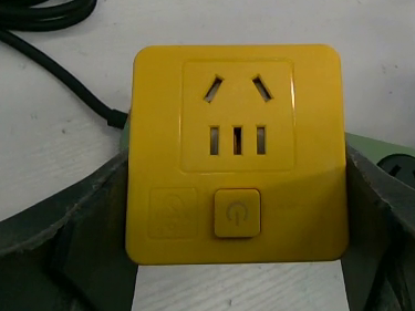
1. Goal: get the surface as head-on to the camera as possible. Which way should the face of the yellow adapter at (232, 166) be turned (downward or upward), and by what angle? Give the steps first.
Normal (right, down, forward): x=-0.08, y=-0.02, z=-1.00
Result: 0 deg
